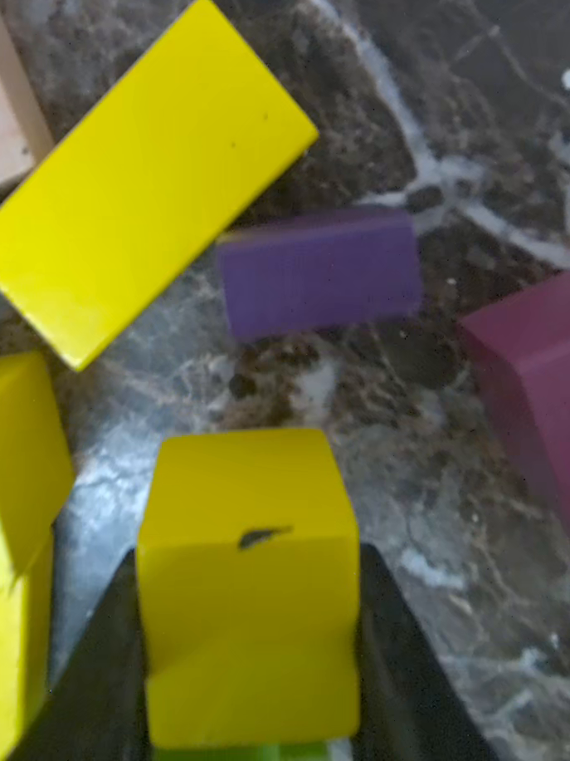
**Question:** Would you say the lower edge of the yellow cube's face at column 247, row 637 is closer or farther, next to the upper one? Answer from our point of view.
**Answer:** farther

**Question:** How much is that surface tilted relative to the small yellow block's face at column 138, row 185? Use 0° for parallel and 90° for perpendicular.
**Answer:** 3 degrees

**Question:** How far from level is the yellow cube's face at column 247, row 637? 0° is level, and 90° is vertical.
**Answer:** 3 degrees

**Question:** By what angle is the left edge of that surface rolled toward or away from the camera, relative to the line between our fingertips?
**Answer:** 2 degrees toward the camera

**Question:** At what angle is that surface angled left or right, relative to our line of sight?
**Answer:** 2 degrees right

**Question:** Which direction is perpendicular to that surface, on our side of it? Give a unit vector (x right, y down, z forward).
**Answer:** [0.09, 0.31, -0.95]

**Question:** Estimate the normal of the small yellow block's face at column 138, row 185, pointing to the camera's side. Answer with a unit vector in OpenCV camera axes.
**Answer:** [0.03, 0.34, -0.94]

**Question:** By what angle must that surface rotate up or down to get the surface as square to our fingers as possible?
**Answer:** turn it 18 degrees down

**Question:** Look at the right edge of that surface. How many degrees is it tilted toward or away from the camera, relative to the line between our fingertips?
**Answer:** 1 degree toward the camera

